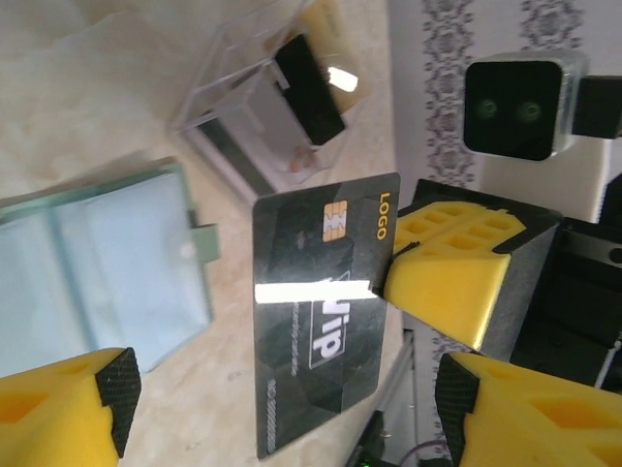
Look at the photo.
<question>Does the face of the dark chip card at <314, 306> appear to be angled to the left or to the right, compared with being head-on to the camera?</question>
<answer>To the right.</answer>
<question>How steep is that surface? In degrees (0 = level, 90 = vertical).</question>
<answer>27 deg.</answer>
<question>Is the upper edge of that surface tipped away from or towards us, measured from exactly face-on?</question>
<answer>Towards us.</answer>
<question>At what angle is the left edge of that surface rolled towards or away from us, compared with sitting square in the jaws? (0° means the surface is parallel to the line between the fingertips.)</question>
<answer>Towards us by 35 deg.</answer>
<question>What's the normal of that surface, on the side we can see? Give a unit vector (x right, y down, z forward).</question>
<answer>x=0.62, y=0.29, z=-0.73</answer>
